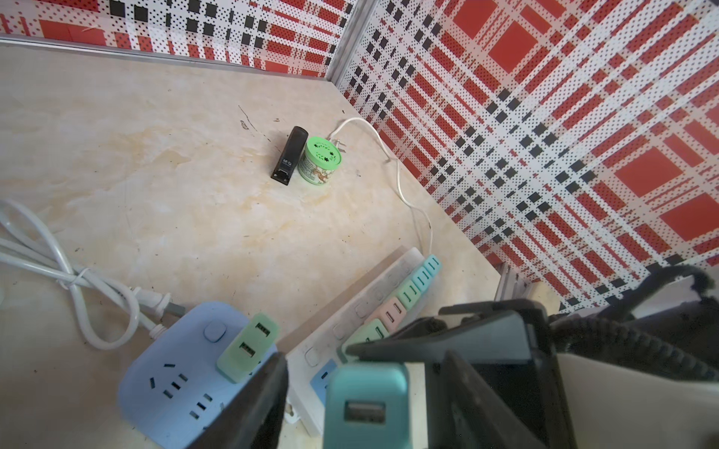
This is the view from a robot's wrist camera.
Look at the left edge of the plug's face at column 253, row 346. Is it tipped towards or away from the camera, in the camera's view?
Towards.
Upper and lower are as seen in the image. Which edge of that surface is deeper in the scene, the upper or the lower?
Upper.
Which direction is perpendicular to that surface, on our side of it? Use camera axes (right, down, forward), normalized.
[0.57, -0.51, -0.64]
